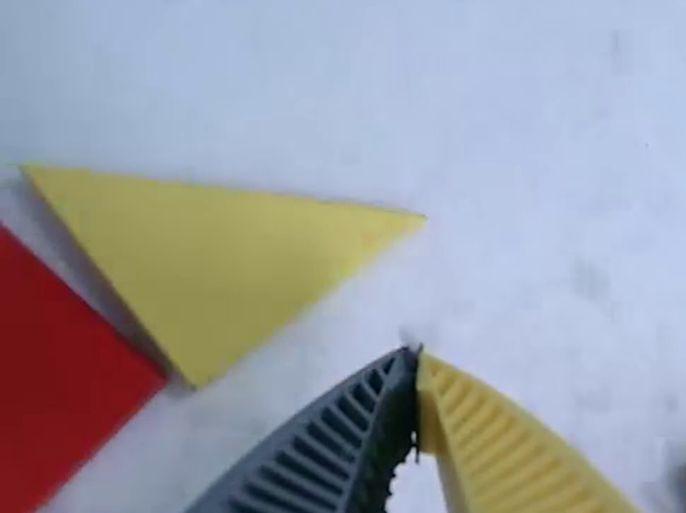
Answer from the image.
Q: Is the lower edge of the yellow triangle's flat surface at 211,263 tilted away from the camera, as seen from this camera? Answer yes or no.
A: no
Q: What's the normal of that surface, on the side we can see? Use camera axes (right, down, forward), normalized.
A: x=0.01, y=-0.19, z=-0.98
